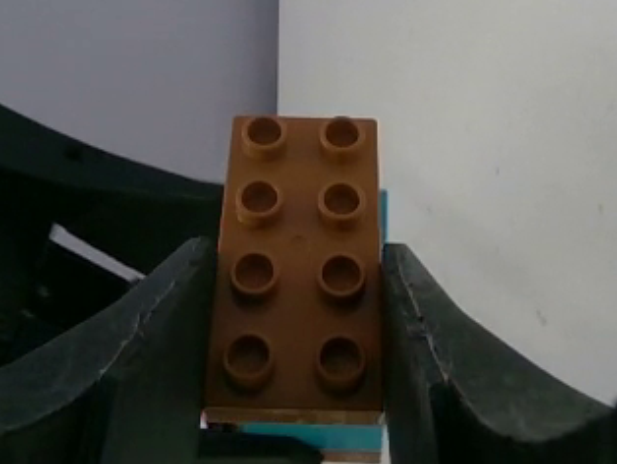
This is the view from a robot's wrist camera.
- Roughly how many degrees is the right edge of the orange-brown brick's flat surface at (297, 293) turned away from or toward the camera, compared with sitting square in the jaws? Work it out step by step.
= Normal (right, down, forward): x=-0.05, y=-0.48, z=-0.88
Line between the fingertips: x=1.00, y=0.00, z=-0.03
Result: toward the camera by 1°
